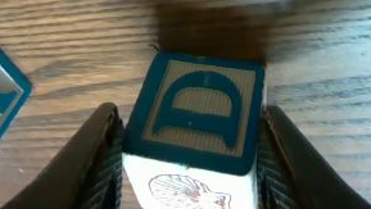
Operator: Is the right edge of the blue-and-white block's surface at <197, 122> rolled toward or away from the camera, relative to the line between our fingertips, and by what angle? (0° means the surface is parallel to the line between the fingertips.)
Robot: Toward by 8 deg.
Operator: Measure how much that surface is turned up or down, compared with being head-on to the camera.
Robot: Up by 30 deg.
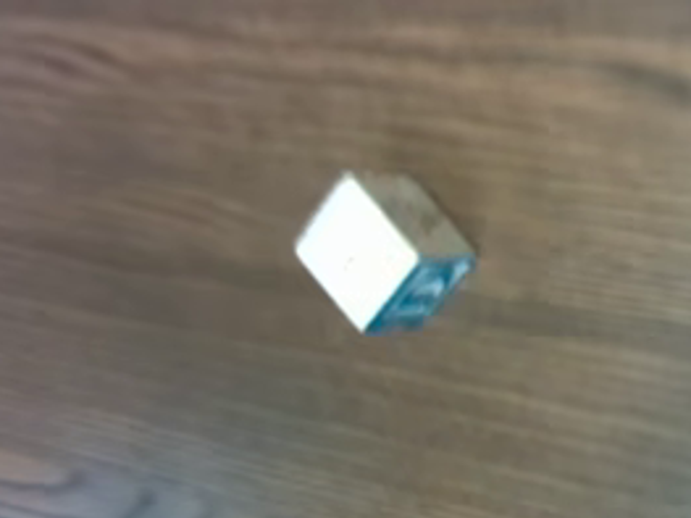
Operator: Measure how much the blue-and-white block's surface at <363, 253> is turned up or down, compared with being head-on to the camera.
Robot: Down by 2 deg.
